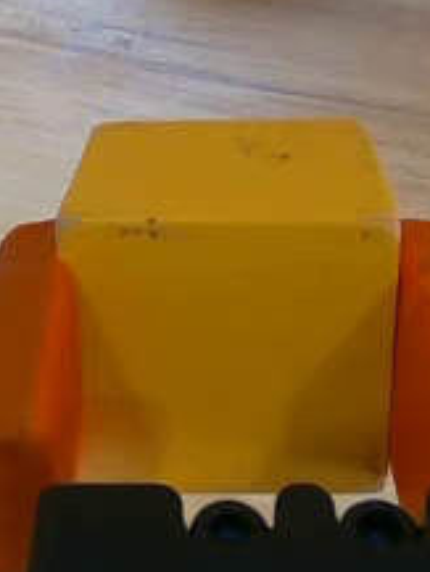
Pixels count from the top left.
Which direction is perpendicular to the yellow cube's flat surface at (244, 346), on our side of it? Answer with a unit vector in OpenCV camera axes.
x=-0.02, y=0.49, z=-0.87
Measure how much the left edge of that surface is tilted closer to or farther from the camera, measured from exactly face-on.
0 degrees
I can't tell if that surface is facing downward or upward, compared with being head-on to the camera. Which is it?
Downward
